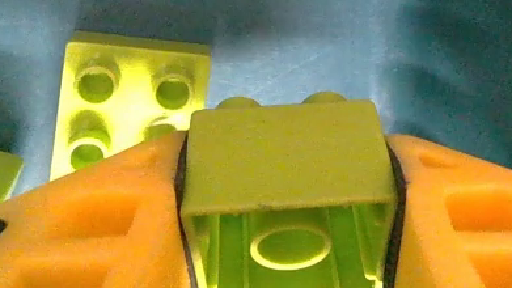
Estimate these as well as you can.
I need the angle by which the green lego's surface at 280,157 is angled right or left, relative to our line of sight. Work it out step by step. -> Normal (right, down, forward): x=-0.04, y=-0.61, z=-0.79
Result: Left by 1 degree
